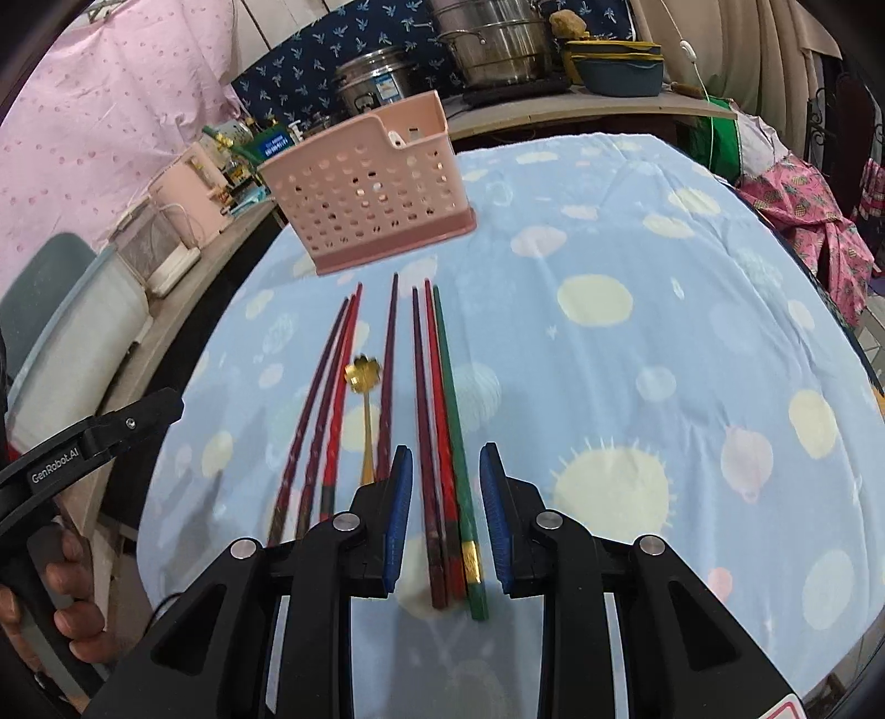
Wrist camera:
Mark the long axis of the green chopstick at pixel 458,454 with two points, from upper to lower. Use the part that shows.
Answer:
435,285 and 480,620
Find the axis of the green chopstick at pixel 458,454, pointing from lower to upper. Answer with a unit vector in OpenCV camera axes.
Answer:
(-0.09, -0.74, 0.66)
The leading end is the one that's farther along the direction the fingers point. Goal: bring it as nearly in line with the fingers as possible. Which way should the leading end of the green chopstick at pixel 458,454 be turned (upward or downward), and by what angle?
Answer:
Turn it 35 degrees down
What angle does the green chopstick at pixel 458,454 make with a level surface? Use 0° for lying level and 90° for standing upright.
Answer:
1 degree
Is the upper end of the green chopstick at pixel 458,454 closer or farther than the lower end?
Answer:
Farther
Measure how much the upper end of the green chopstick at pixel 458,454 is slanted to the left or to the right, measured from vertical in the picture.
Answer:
8 degrees left
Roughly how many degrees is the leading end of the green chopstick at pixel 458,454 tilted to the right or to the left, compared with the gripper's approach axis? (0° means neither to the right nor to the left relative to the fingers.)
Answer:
7 degrees left
